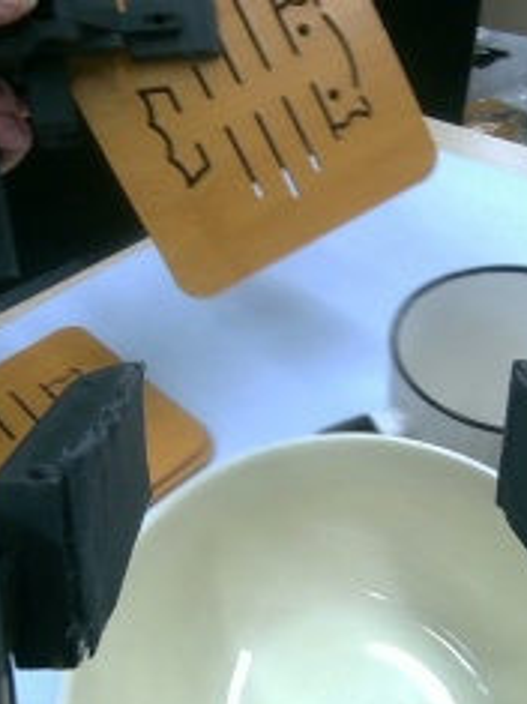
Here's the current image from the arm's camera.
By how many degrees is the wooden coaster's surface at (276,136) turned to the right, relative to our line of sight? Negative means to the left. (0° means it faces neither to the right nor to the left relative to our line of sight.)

15

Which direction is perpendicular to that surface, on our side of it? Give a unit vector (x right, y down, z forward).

x=0.23, y=0.09, z=-0.97

